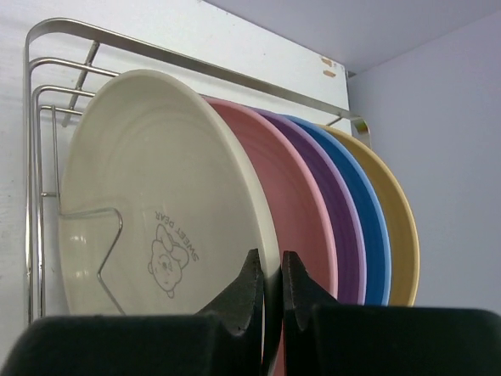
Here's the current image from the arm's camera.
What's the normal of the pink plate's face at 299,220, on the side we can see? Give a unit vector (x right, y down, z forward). x=-0.66, y=-0.09, z=-0.75
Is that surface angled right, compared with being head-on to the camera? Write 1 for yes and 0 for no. 0
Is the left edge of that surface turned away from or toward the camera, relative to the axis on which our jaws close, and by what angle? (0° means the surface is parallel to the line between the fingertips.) away by 37 degrees
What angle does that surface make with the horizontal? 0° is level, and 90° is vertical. 80 degrees
